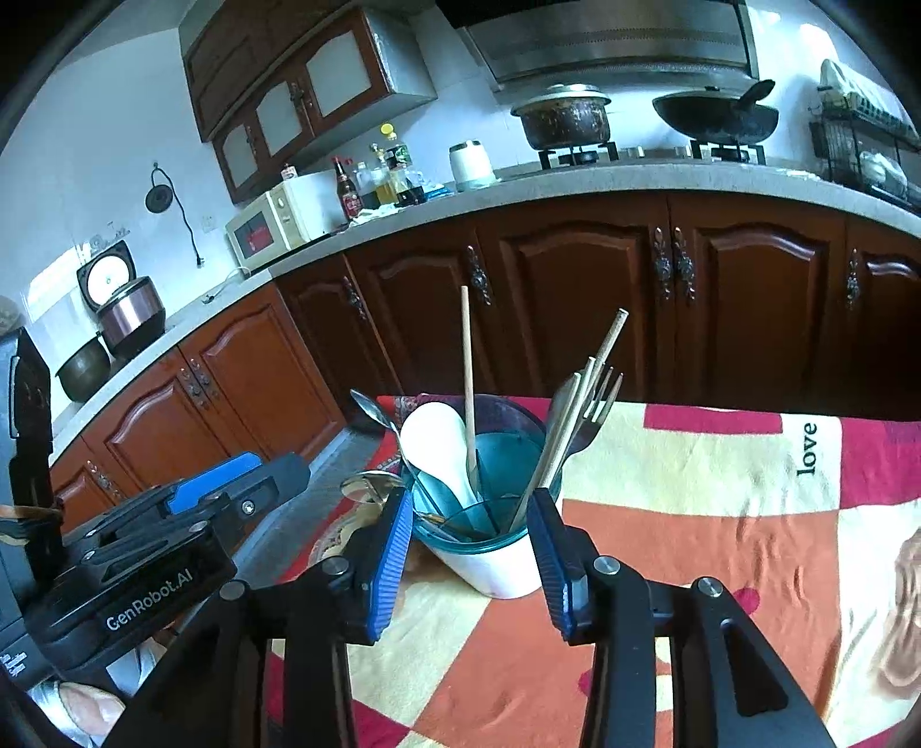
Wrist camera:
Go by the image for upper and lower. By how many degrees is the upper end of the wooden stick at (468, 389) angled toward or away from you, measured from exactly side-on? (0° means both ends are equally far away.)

5° toward.

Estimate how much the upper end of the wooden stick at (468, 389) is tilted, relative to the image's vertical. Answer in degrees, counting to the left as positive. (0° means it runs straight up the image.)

2

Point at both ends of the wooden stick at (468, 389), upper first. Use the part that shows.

(464, 285) and (472, 494)

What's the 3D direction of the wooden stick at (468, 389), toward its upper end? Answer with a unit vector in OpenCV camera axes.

(-0.04, -1.00, -0.03)

